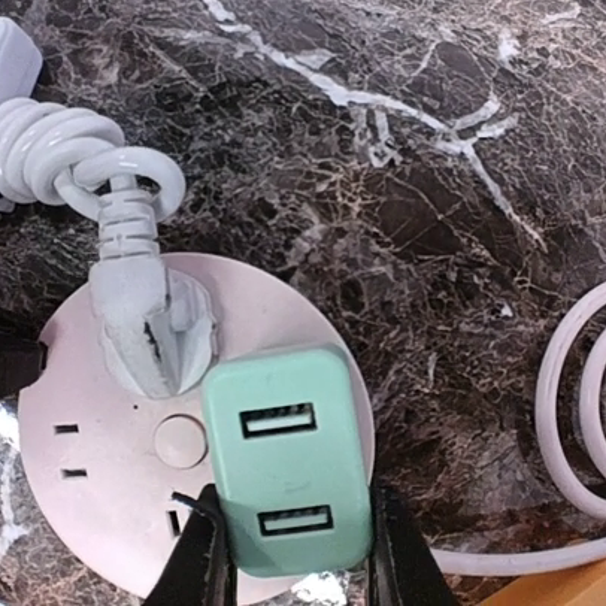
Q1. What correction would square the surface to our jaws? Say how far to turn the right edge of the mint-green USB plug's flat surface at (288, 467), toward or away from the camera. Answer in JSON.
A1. {"turn": "away", "degrees": 3}

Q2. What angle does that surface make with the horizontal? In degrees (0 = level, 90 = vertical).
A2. 5 degrees

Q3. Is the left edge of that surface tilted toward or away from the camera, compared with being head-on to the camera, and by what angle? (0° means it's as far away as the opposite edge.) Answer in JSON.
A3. {"direction": "away", "degrees": 6}

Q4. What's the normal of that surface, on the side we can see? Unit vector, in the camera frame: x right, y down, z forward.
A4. [-0.08, -0.08, -0.99]

